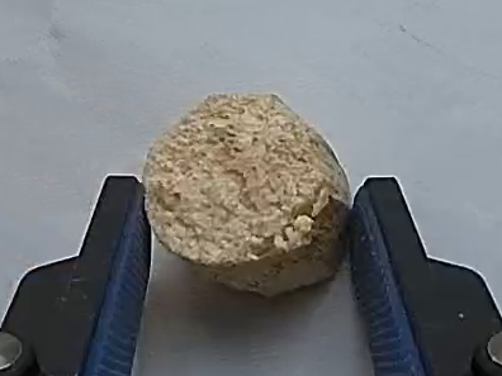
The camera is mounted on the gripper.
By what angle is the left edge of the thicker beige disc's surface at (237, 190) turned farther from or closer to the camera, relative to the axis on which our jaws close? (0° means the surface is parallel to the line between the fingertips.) farther from the camera by 13 deg
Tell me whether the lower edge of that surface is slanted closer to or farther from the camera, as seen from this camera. closer to the camera
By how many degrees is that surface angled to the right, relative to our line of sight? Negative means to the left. -13
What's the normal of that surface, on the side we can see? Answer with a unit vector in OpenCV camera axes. [-0.20, -0.35, -0.91]
